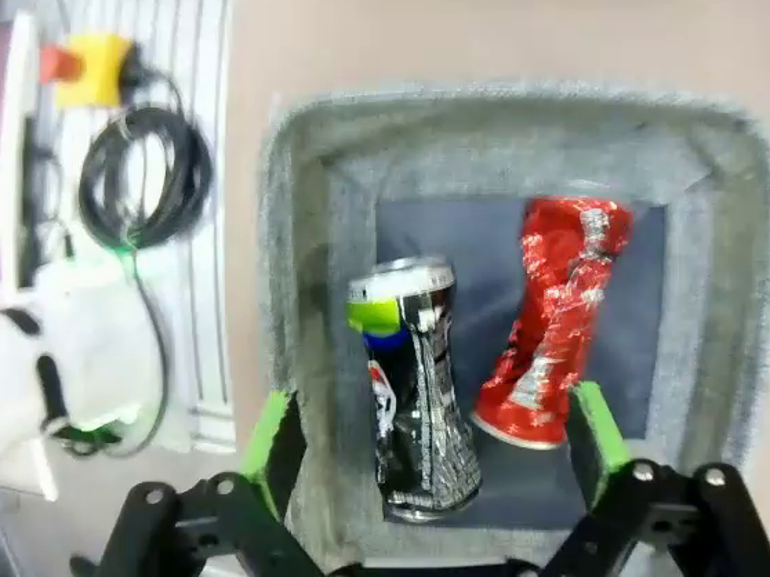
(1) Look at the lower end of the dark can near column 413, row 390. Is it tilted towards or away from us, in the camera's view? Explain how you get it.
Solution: Ends: lower column 433, row 520; upper column 394, row 260
Axis, upper to lower (right, down, forward): [0.14, 0.97, 0.17]
Result: away from us
